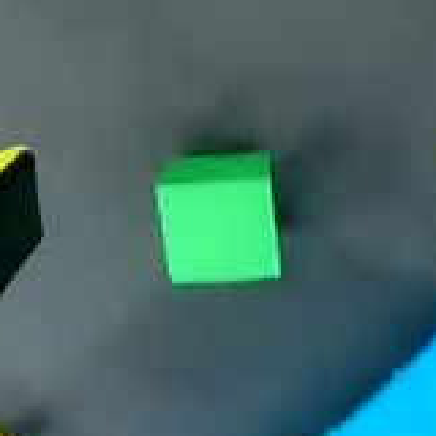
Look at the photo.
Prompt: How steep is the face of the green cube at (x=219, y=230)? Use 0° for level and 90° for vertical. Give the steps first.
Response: Normal (right, down, forward): x=-0.08, y=0.36, z=-0.93
Up: x=-0.10, y=0.33, z=-0.94
Result: 2°

